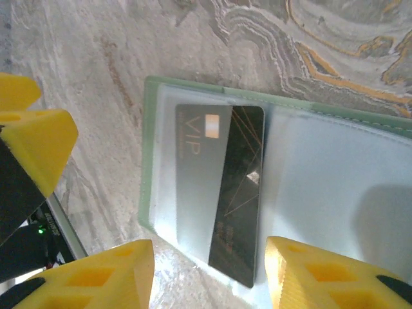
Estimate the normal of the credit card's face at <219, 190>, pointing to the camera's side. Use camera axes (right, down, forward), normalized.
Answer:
(-0.68, 0.13, -0.72)
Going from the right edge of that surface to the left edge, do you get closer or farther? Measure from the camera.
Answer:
farther
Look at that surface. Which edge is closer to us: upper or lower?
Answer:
upper
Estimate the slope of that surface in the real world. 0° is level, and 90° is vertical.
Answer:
2 deg
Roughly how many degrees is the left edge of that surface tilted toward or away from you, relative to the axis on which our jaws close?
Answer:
42 deg away
